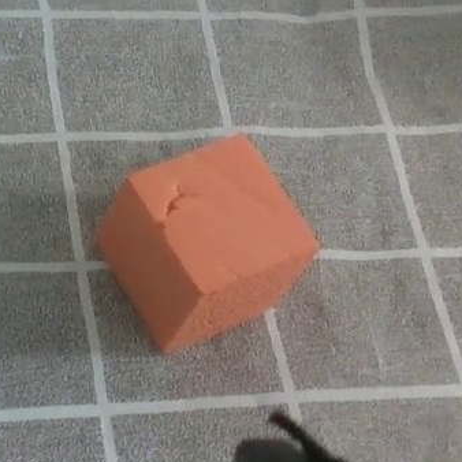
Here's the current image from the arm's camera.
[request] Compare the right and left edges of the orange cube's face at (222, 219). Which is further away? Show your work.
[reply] Normal (right, down, forward): [0.30, -0.47, -0.83]
Result: The right edge
